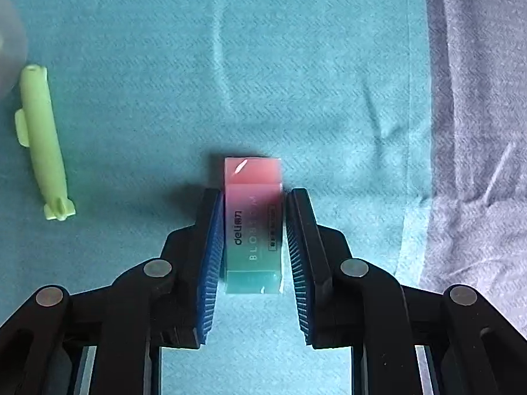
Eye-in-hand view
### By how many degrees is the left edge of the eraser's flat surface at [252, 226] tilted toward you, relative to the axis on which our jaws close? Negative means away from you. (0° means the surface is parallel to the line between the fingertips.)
0

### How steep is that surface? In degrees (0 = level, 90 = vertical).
1°

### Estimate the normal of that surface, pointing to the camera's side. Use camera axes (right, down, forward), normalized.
x=0.02, y=0.04, z=-1.00

